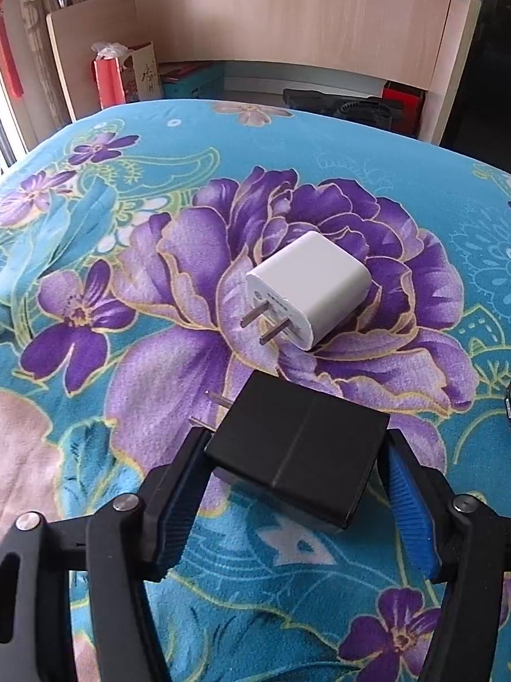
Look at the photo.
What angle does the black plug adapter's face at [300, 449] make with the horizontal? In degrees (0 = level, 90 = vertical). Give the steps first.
Normal (right, down, forward): x=-0.10, y=-0.59, z=-0.80
Up: x=-0.02, y=-0.50, z=-0.86
Result: 7°.

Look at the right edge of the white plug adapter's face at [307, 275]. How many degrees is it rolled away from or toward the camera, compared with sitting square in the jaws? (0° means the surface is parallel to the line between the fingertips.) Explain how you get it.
Normal (right, down, forward): x=-0.02, y=-0.50, z=-0.86
Line between the fingertips: x=1.00, y=0.01, z=-0.09
Result: Away from the camera by 3°.

